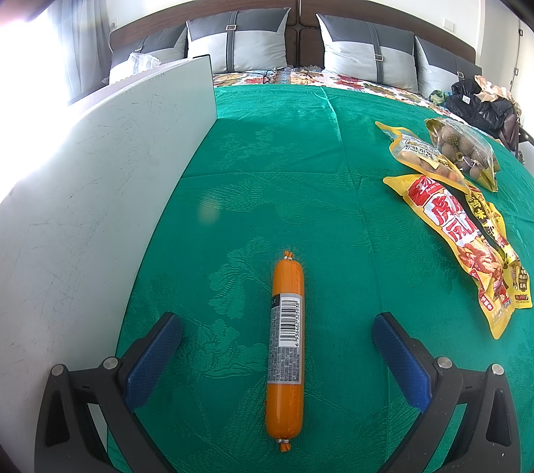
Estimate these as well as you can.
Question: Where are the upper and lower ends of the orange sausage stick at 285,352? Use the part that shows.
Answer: 285,250 and 284,451

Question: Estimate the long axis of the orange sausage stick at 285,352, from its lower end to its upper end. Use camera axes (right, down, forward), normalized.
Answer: [0.04, -0.80, 0.60]

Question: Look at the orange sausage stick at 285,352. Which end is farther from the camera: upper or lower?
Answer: upper

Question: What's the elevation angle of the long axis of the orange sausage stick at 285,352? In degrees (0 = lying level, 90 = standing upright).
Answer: 2 deg

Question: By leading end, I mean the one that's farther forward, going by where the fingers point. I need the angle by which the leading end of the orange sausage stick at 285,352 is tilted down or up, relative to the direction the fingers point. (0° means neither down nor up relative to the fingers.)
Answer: 41 deg up

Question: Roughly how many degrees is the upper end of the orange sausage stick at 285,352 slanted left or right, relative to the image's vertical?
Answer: 0 deg

